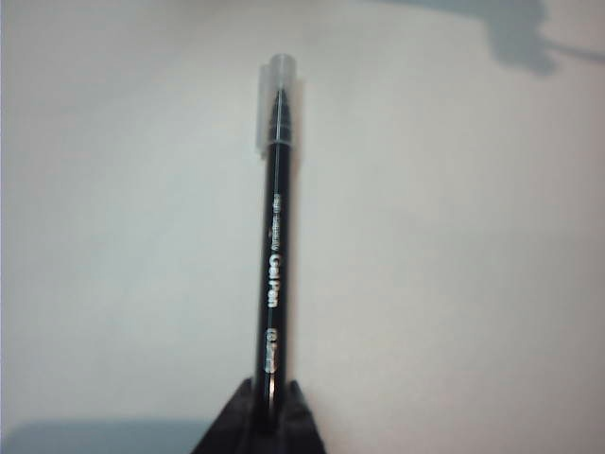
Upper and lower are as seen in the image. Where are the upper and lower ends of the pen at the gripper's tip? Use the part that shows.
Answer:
column 278, row 54 and column 270, row 431
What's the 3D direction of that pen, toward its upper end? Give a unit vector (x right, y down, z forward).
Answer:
[-0.01, -0.91, 0.42]
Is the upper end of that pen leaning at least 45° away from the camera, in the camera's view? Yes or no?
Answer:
No
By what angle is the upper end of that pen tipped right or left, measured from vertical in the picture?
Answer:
Right by 1°
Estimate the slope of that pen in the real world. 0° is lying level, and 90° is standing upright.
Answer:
0°
